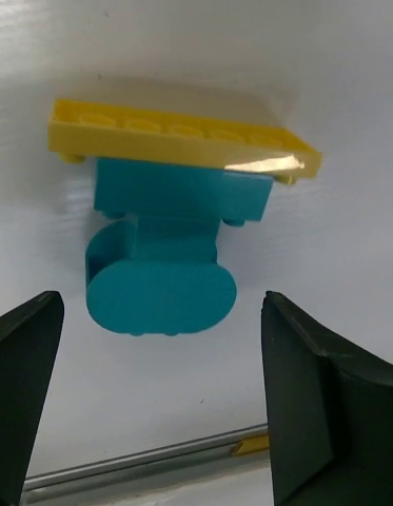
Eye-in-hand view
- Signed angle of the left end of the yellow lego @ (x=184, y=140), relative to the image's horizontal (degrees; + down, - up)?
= -7
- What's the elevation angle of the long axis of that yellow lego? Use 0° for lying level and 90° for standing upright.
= 1°
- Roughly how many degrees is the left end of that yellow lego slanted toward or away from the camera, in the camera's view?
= Toward by 15°
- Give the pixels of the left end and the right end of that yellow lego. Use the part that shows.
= (x=48, y=124) and (x=321, y=158)
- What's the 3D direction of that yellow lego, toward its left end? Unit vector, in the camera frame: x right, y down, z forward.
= x=-0.95, y=-0.06, z=-0.29
